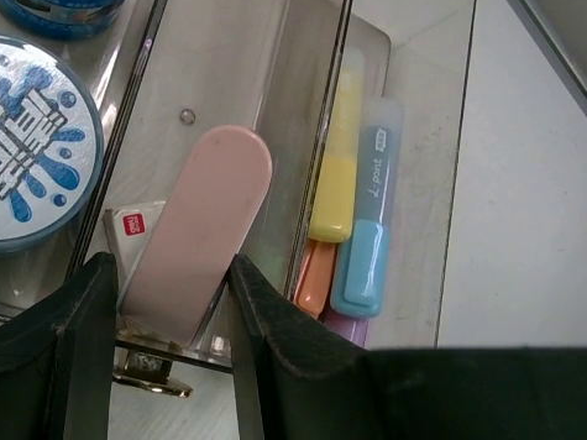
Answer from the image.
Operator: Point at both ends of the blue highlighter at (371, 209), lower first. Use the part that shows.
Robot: (356, 318) and (386, 98)
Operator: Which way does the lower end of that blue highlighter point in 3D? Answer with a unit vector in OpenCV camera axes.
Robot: [-0.18, 0.92, -0.35]
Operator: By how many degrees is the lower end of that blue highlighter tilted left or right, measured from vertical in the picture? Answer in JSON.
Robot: {"direction": "left", "degrees": 8}
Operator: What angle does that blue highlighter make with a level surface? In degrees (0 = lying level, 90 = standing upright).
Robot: 4 degrees.
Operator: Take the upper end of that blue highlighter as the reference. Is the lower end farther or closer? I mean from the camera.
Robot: Closer.
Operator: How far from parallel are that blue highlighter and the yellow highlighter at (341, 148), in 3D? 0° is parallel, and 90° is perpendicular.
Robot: 7 degrees.
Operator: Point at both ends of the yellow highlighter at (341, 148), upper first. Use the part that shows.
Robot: (354, 48) and (328, 242)
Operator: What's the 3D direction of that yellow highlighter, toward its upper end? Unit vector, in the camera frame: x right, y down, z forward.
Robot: [0.15, -0.87, 0.47]
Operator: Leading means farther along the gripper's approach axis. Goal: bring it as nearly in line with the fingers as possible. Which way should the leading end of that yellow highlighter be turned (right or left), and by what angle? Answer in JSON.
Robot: {"turn": "left", "degrees": 15}
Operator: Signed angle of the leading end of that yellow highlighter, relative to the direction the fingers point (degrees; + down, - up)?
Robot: -11
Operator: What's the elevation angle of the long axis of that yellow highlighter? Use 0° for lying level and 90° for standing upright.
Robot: 11 degrees.
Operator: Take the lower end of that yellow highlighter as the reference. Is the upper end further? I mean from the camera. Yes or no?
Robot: Yes.
